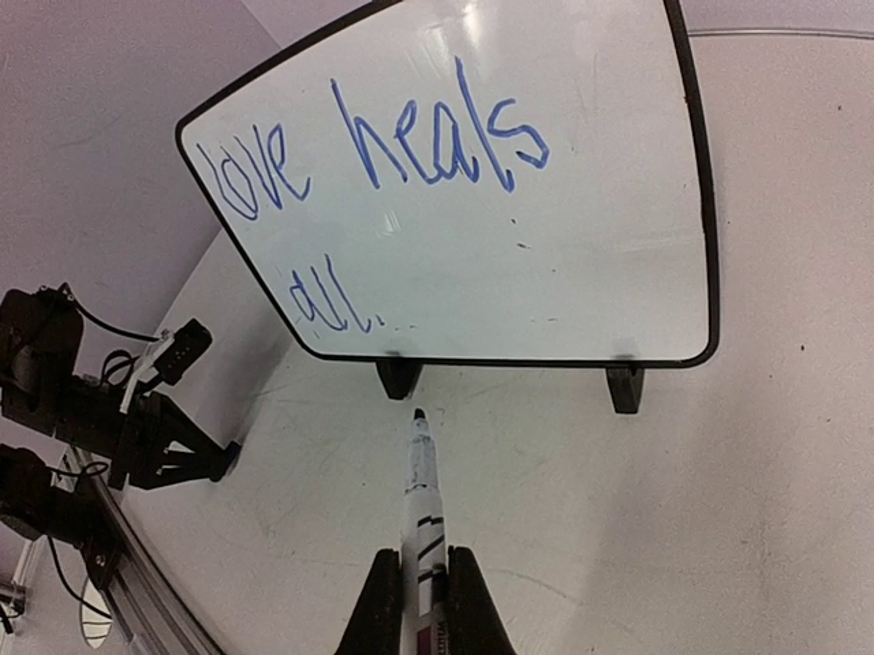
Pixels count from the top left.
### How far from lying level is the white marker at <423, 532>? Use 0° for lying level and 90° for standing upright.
22°

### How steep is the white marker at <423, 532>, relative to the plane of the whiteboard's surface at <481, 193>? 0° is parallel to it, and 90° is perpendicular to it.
59°

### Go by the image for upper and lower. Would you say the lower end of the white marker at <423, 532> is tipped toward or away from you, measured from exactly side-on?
Toward me

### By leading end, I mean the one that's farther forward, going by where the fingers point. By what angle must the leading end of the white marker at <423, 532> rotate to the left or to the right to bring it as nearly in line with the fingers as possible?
Turn it 1° to the right

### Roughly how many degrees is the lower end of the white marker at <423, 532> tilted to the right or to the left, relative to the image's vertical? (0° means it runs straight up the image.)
1° to the right

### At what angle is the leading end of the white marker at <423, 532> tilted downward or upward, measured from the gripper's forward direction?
2° upward

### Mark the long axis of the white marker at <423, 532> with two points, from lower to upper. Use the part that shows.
<426, 654> and <421, 409>

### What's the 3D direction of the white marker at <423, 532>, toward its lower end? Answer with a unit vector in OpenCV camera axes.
[0.04, 0.47, -0.88]

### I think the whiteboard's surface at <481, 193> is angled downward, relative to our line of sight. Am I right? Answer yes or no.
Yes

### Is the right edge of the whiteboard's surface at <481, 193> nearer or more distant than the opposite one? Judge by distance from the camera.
Nearer

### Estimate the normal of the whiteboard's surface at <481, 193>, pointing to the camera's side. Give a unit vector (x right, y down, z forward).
[-0.40, 0.66, -0.64]

